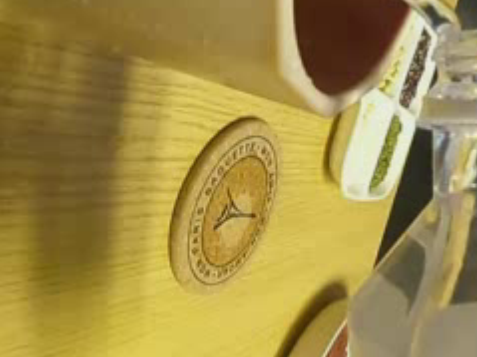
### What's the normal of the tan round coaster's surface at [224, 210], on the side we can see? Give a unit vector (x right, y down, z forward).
[0.84, 0.28, -0.46]

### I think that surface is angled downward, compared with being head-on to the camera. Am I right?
yes

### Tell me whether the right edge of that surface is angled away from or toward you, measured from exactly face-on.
away

